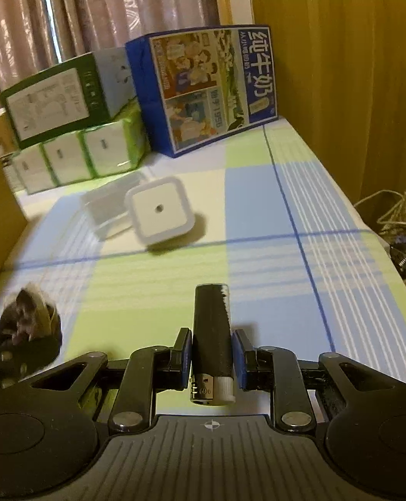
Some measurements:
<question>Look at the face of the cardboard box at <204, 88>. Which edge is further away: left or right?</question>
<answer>Right.</answer>
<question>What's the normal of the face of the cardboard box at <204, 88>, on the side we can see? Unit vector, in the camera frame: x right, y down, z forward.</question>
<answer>(0.58, 0.45, -0.68)</answer>
